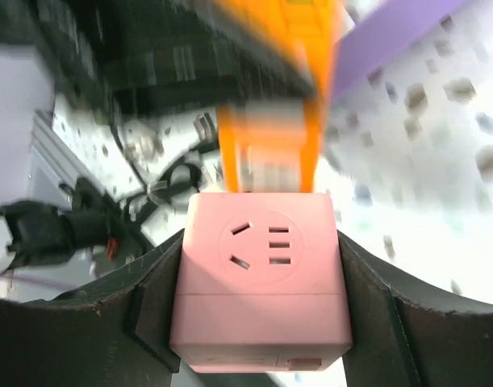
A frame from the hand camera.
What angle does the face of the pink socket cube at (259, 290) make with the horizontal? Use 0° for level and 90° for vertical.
55°
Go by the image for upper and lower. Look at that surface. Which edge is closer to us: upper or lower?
Lower
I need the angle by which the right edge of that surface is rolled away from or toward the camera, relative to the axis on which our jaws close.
2° away
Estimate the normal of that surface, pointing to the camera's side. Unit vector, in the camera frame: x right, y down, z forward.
(-0.01, -0.58, -0.81)
